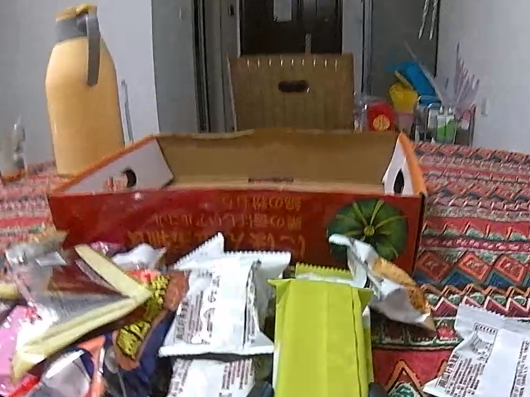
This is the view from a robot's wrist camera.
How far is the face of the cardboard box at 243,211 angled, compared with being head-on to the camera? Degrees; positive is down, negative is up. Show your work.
Normal (right, down, forward): x=-0.23, y=0.37, z=-0.90
Result: 25
